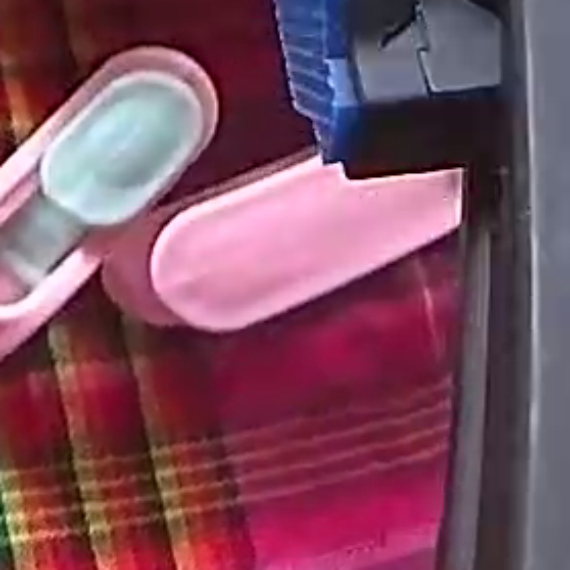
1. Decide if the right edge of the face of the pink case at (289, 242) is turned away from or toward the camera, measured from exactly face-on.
away from the camera
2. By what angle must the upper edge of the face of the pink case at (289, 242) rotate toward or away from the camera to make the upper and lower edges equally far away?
turn it 1 degree away from the camera
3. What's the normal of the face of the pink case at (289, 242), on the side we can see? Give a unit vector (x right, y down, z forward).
x=0.34, y=0.05, z=-0.94
